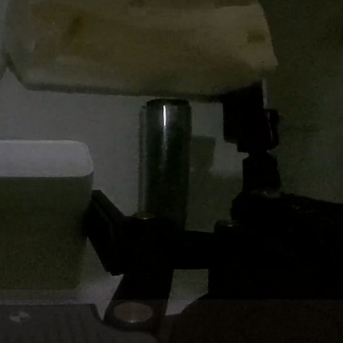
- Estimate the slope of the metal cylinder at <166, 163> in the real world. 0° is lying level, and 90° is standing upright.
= 2 degrees
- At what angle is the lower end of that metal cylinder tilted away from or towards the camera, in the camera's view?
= away from the camera by 6 degrees
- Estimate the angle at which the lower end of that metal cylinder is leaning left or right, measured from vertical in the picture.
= right by 1 degree
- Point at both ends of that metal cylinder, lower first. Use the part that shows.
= <166, 228> and <163, 98>
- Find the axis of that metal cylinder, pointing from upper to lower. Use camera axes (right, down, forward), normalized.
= x=0.03, y=0.99, z=0.13
